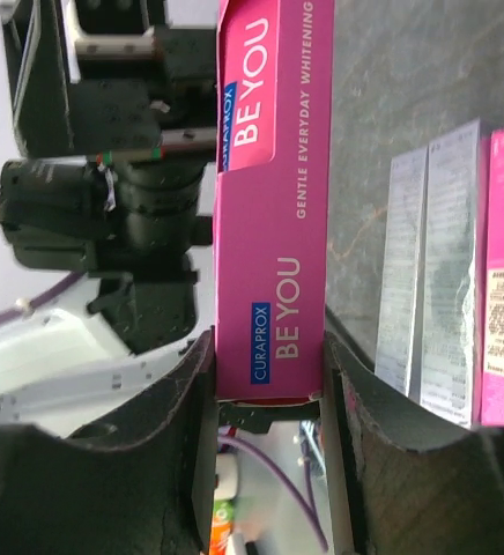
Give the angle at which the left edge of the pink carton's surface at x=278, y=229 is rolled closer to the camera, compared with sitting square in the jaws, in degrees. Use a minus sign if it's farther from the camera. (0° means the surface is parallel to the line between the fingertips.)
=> 7
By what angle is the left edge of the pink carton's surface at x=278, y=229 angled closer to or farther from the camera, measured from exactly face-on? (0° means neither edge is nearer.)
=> 7 deg closer
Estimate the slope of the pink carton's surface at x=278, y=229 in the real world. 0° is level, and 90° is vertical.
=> 79 deg
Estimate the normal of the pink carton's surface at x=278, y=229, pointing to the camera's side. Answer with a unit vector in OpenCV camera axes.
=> [0.06, -0.01, -1.00]
